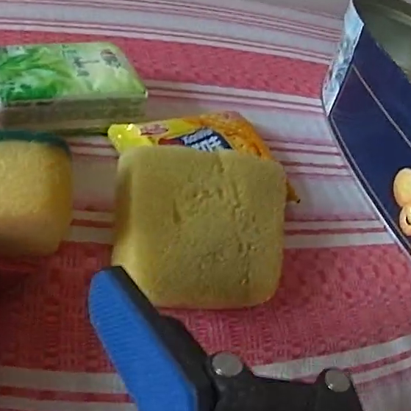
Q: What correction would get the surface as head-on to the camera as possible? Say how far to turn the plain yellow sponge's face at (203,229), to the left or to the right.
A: turn it 29 deg to the left
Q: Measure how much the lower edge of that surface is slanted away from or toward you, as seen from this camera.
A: 12 deg toward me
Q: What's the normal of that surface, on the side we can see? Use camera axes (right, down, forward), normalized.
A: x=0.48, y=-0.24, z=-0.85
